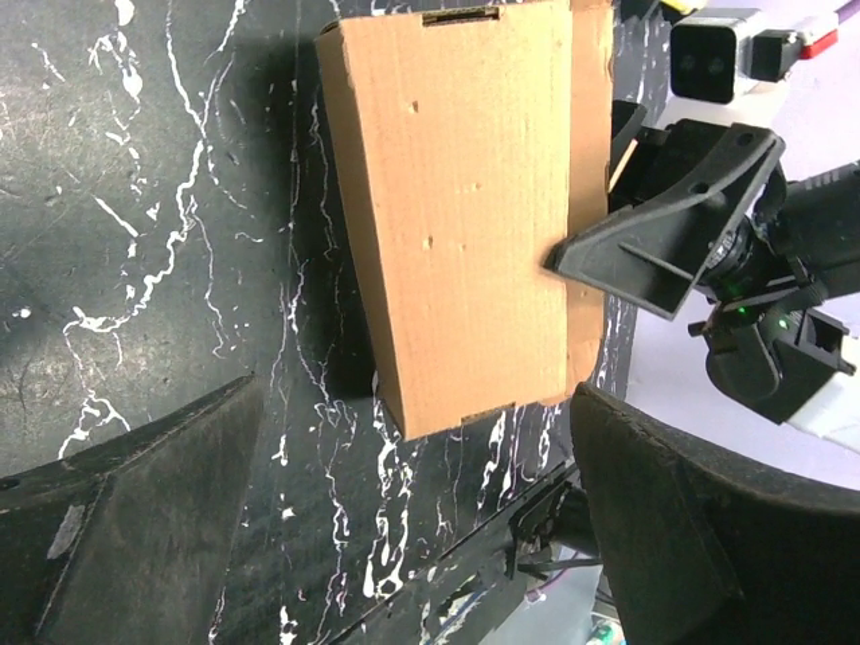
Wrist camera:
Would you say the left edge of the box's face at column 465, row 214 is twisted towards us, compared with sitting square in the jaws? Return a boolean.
true
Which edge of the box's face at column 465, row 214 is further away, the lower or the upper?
lower
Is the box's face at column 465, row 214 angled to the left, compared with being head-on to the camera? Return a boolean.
false
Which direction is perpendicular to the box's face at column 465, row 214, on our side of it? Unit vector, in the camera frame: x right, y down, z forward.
[0.33, 0.38, -0.86]
